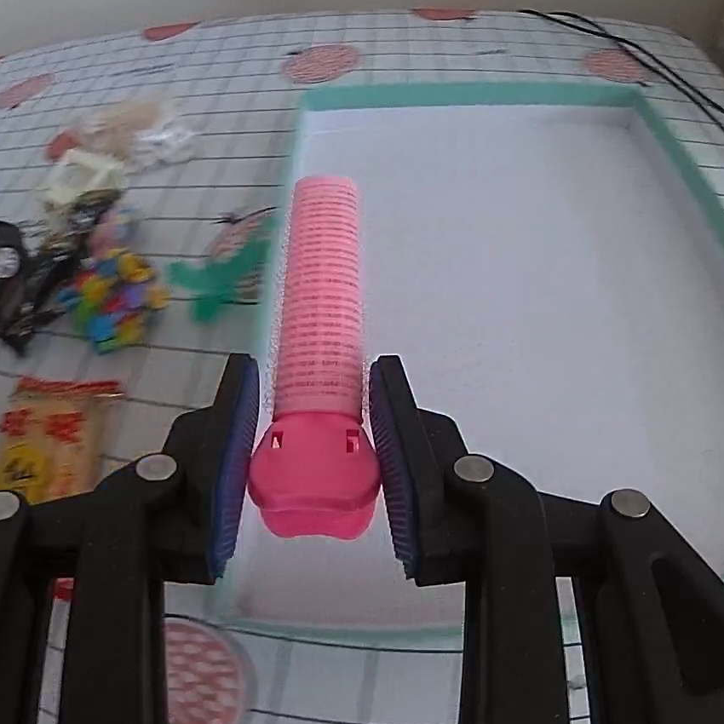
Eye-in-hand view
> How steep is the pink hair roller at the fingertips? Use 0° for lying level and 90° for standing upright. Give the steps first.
Ends: lower <312, 540>; upper <323, 176>
Axis, upper to lower (right, down, forward): (0.03, 0.86, -0.51)
Up: (-0.05, -0.52, -0.85)
Result: 1 degree.
